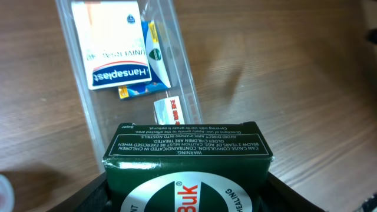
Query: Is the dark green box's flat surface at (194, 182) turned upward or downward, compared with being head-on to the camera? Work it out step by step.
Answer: Normal (right, down, forward): x=0.03, y=0.38, z=-0.93
Result: downward
